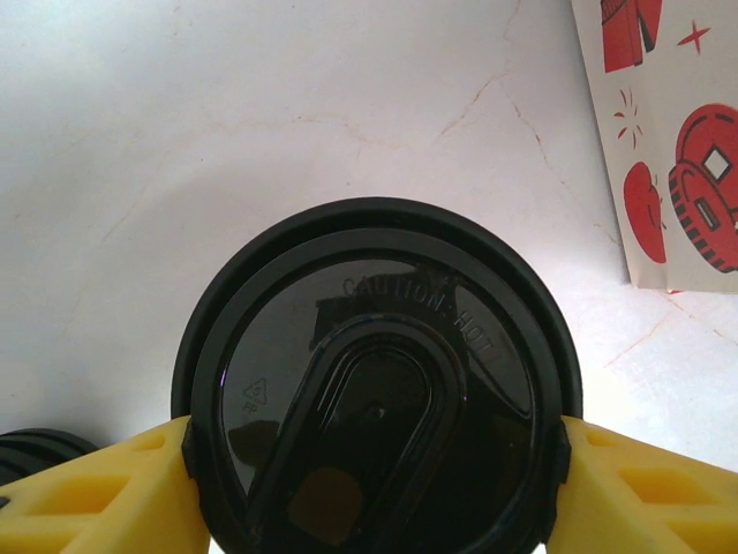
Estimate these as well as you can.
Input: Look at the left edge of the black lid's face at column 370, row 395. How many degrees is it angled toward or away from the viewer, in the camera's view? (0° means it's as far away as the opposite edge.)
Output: away by 1 degree
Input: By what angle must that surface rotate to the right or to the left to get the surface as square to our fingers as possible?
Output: 0 degrees
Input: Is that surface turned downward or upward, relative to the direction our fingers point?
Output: up
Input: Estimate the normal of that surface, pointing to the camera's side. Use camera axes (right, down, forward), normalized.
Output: x=-0.02, y=-0.13, z=-0.99
